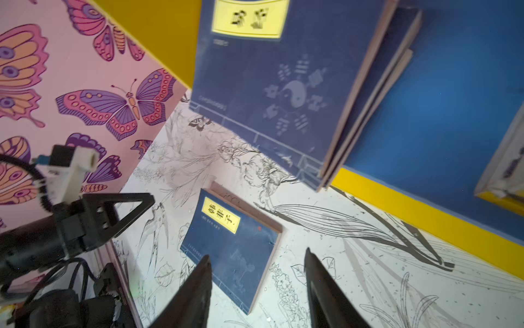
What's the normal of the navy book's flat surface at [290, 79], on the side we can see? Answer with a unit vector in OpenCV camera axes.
x=-0.59, y=0.01, z=-0.81
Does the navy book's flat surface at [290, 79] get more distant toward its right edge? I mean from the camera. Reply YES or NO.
NO
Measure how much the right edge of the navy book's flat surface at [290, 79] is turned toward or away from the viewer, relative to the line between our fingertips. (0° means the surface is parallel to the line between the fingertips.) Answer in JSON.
{"direction": "toward", "degrees": 38}
